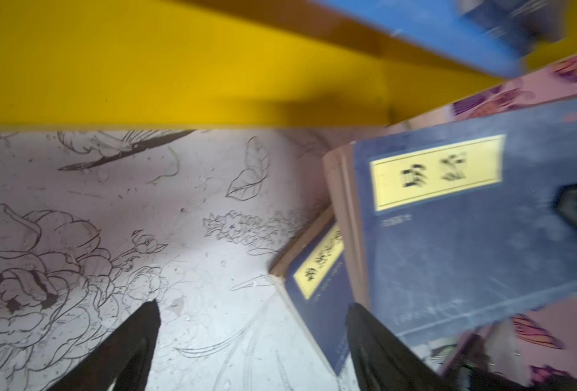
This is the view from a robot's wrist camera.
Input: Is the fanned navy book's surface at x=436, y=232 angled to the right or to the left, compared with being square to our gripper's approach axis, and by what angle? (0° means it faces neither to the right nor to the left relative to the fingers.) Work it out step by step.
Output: Normal (right, down, forward): [0.28, 0.10, -0.96]
Fingers: [-0.16, -0.46, 0.87]
Result: 6 deg to the right
